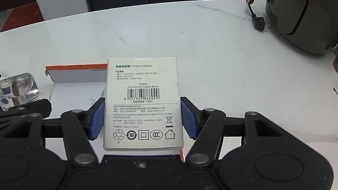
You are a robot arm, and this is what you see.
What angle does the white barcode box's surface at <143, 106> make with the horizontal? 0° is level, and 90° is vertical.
14°.
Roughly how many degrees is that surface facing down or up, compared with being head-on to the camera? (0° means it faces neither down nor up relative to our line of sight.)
15° up.
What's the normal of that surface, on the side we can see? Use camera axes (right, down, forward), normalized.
x=0.12, y=-0.32, z=-0.94
